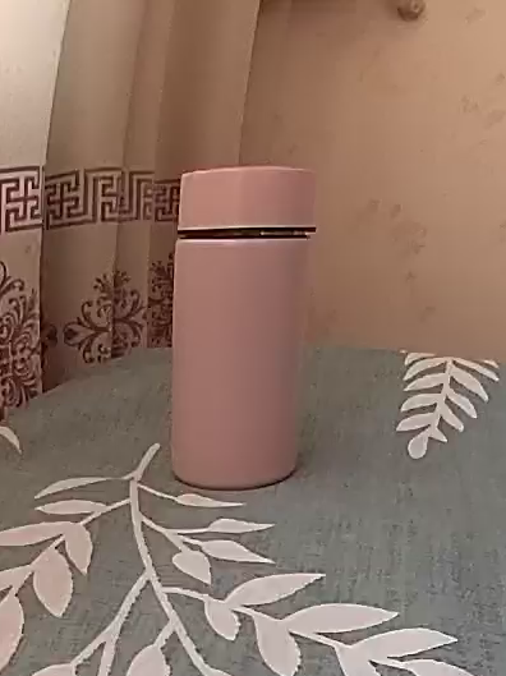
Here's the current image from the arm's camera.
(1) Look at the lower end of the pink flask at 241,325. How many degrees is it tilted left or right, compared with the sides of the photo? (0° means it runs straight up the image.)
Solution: left by 2 degrees
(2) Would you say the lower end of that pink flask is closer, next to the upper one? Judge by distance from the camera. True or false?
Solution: false
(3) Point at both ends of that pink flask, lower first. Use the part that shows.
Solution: 238,488 and 251,166
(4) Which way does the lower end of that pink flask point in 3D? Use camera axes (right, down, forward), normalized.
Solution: x=0.00, y=0.98, z=0.19
